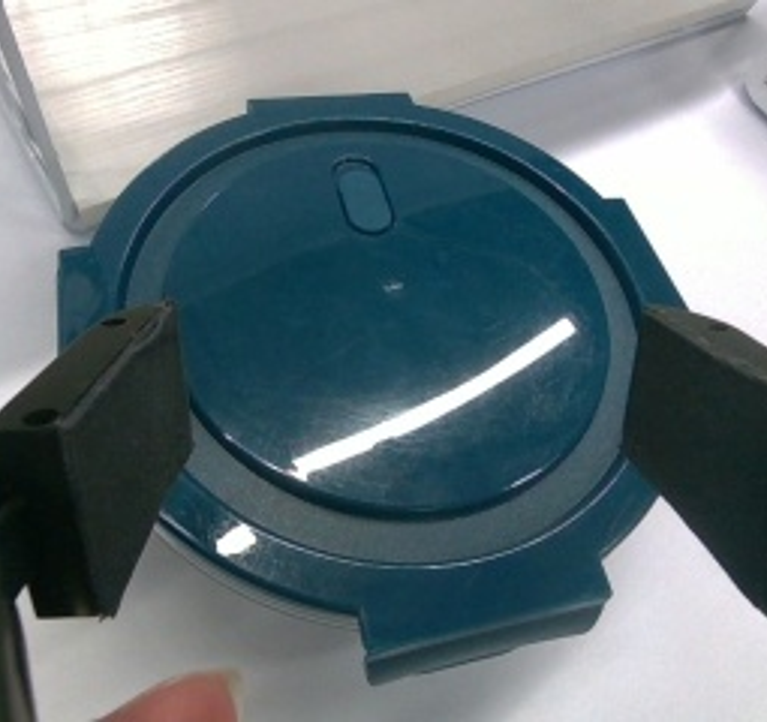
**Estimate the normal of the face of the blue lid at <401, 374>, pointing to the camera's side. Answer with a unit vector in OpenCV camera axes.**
(0.15, -0.50, -0.85)

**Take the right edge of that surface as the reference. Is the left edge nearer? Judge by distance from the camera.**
yes

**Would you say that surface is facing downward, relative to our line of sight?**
no

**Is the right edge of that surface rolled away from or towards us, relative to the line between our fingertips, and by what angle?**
7° away

